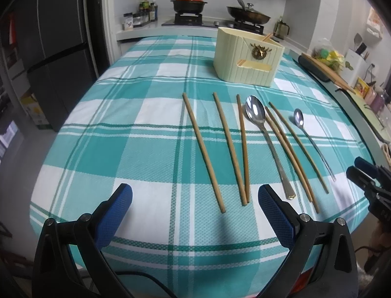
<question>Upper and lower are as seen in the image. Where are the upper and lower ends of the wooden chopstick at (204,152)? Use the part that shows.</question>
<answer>(183,92) and (224,212)</answer>
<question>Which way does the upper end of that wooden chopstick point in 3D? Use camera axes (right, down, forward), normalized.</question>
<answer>(-0.24, -0.78, 0.58)</answer>
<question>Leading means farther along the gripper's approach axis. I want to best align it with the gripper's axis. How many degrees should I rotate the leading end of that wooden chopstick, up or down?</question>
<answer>Turn it down by 35°.</answer>
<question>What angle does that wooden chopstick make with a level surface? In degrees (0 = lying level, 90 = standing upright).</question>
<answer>1°.</answer>
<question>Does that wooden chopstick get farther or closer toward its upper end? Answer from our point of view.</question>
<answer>Farther.</answer>
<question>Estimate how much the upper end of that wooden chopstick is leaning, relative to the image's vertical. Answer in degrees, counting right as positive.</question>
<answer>-19</answer>
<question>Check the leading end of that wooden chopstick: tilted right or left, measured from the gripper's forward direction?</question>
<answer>Left.</answer>
